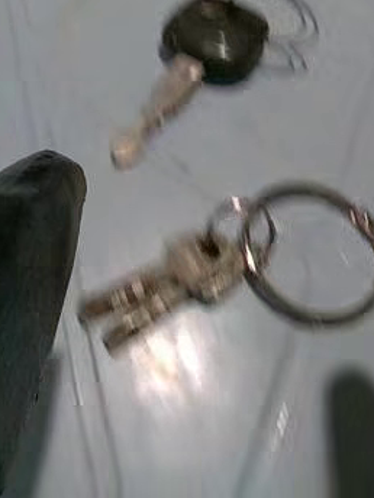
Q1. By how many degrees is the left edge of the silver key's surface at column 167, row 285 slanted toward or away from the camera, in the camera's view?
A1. 7° toward the camera

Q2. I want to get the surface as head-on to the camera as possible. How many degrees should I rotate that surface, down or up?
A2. turn it 24° down

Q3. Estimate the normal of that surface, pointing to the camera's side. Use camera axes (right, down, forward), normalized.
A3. (0.14, -0.45, -0.88)

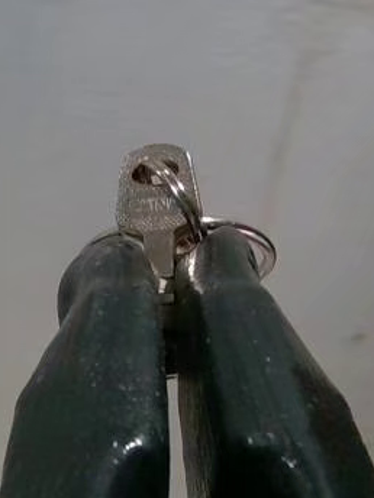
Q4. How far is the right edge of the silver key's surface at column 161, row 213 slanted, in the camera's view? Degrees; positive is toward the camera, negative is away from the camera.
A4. 5

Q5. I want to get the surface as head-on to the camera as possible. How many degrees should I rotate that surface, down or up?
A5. turn it 30° down

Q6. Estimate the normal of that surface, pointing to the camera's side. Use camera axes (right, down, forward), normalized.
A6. (-0.04, -0.44, -0.90)

